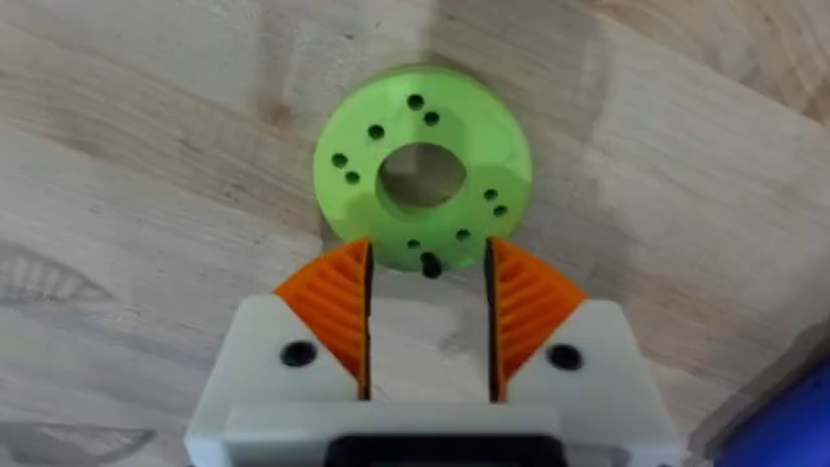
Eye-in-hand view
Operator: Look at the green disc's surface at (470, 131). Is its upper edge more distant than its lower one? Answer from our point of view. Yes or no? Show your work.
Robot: Normal (right, down, forward): x=-0.04, y=0.50, z=-0.87
Result: no
